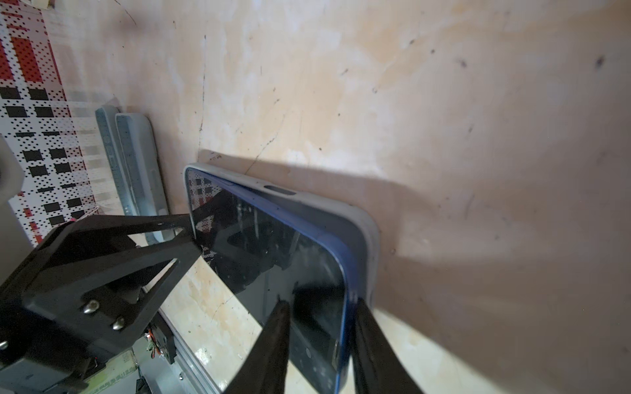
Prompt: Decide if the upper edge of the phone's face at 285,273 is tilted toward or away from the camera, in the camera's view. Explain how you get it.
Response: Normal (right, down, forward): x=-0.67, y=0.20, z=-0.71
Result: Toward the camera

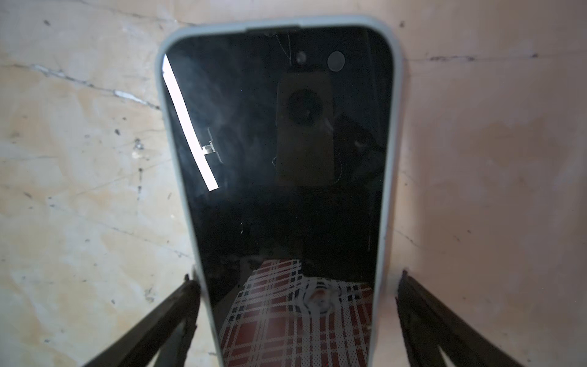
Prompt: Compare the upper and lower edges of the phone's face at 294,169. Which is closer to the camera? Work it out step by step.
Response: Normal (right, down, forward): x=-0.01, y=0.33, z=-0.95
Result: The upper edge

